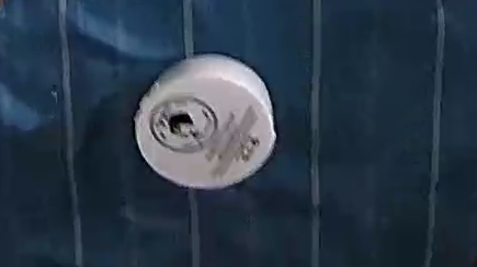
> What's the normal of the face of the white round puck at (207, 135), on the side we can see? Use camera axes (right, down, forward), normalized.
(-0.04, 0.39, -0.92)
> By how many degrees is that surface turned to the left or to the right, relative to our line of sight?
to the left by 5 degrees
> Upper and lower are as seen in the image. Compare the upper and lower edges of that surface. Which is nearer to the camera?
the upper edge
